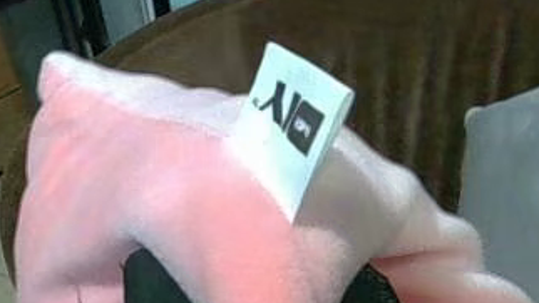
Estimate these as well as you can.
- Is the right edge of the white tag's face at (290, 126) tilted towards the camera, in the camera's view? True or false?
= True
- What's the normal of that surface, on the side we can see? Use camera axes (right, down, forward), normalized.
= (-0.77, -0.25, -0.59)
